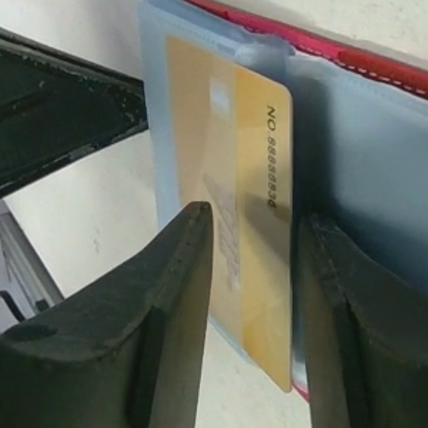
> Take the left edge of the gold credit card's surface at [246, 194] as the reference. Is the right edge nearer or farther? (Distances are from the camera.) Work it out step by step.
Normal (right, down, forward): x=-0.85, y=0.30, z=-0.43
Result: nearer
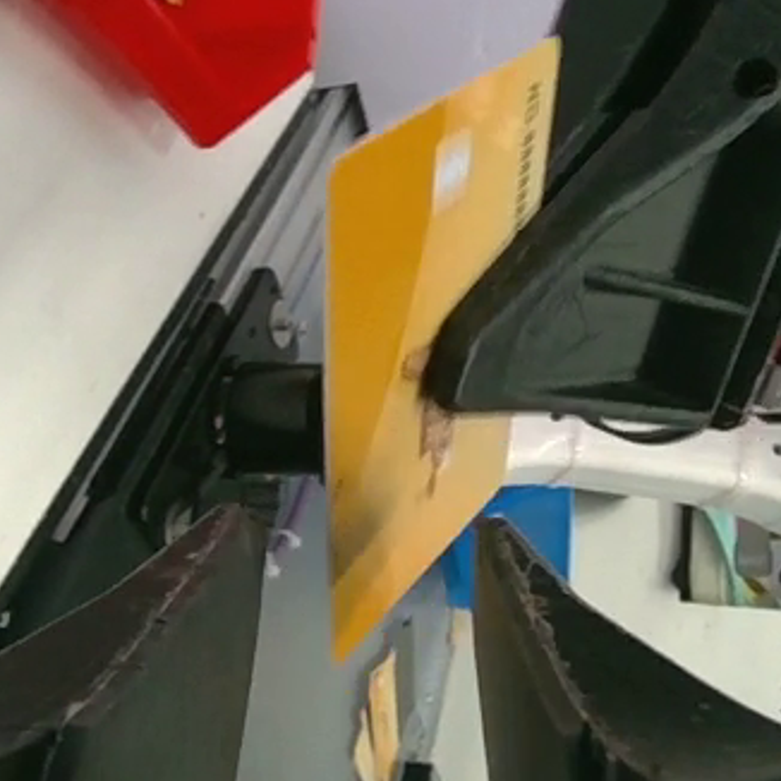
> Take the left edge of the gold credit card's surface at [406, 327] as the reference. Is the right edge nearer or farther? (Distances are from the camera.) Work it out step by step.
Normal (right, down, forward): x=0.81, y=0.35, z=-0.47
Result: farther
